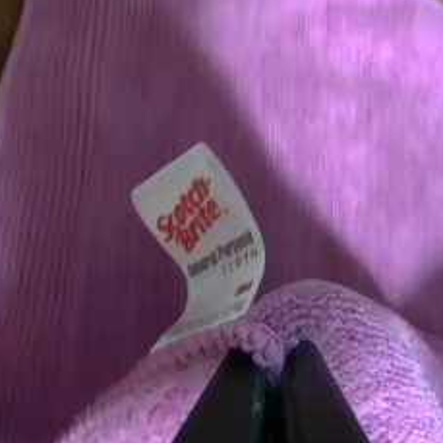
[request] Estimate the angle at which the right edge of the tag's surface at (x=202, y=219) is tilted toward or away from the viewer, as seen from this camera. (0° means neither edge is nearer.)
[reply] 32° away from the viewer.
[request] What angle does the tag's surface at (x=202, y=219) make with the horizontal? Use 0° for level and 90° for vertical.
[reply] 4°.
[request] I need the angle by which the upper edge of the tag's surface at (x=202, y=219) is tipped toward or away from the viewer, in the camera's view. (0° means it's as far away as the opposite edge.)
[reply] 0°.
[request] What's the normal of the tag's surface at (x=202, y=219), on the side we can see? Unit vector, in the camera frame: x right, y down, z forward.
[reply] [0.56, 0.00, -0.83]
